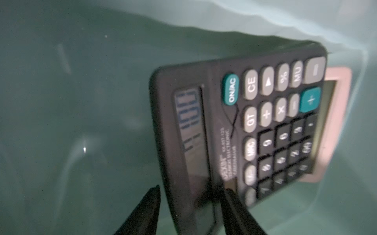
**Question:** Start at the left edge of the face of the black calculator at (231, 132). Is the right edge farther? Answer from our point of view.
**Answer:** Yes.

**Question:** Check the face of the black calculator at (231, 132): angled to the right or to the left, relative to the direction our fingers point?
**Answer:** Right.

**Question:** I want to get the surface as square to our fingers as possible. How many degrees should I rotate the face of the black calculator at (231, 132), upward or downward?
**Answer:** Turn it 18° down.

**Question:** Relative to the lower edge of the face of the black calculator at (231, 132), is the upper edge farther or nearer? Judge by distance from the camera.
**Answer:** Nearer.

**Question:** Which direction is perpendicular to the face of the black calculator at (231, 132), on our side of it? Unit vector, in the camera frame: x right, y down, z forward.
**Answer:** x=0.38, y=0.12, z=-0.92

